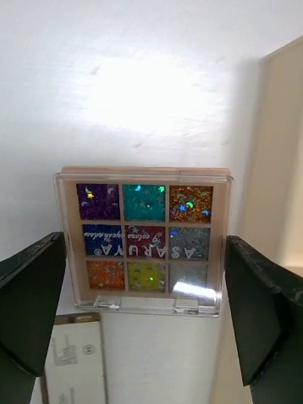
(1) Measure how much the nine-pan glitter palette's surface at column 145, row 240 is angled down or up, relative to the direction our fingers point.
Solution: 25 degrees up.
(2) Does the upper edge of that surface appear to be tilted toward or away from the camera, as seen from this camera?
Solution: Toward the camera.
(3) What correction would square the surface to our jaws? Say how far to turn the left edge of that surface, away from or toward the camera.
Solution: Turn it 4 degrees toward the camera.
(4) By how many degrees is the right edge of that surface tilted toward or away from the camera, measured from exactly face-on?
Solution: 7 degrees toward the camera.
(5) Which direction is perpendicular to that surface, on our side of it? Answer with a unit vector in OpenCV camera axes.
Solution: x=-0.09, y=0.43, z=-0.90
